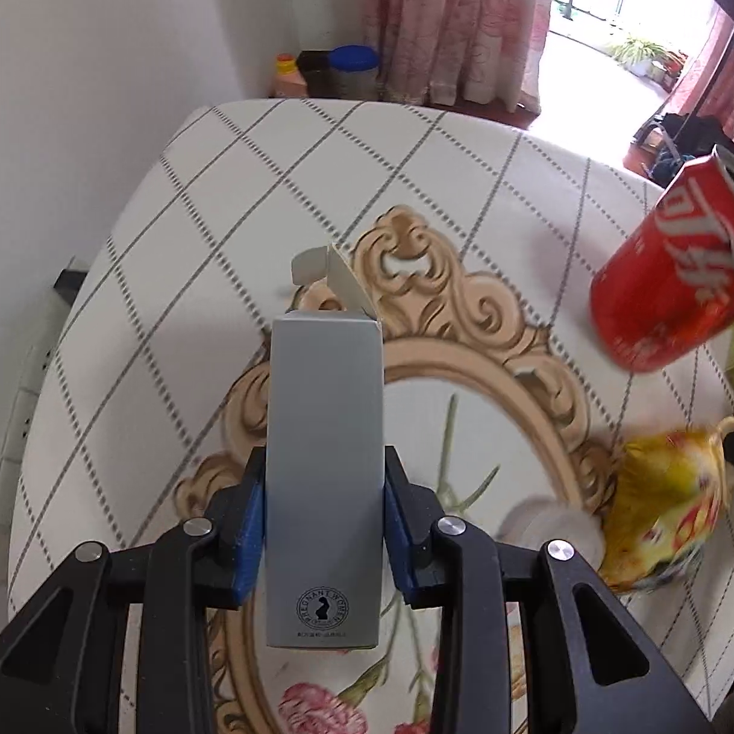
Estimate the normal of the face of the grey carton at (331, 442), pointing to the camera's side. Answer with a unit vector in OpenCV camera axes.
[0.21, -0.24, -0.95]
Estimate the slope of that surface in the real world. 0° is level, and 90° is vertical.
11 degrees.
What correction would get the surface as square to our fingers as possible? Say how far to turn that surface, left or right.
Turn it 5 degrees left.
